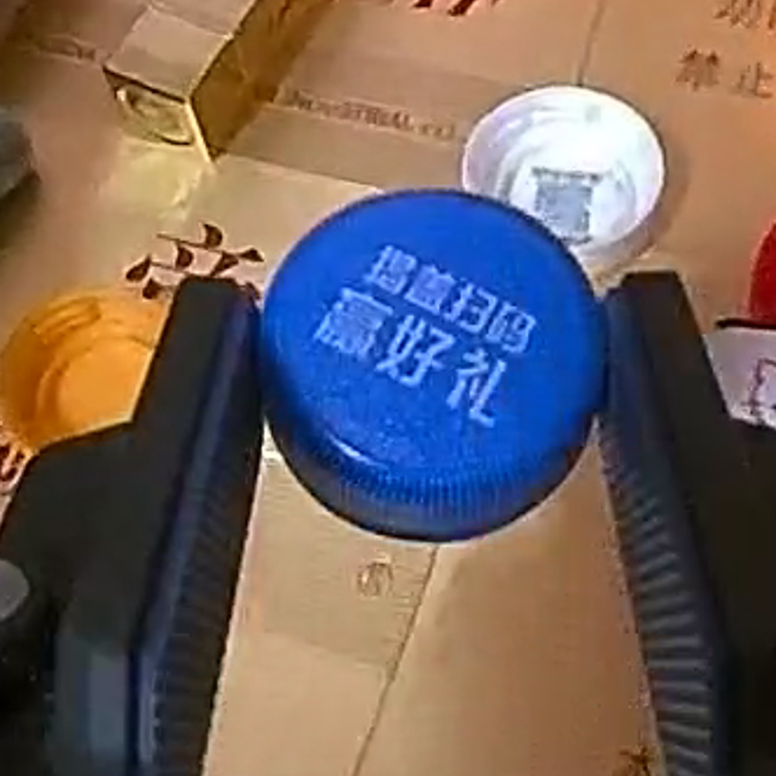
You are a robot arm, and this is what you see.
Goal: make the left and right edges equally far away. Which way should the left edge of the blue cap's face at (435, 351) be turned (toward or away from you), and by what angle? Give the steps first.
Normal (right, down, forward): (0.01, -0.31, -0.95)
Result: turn it 3° away from me
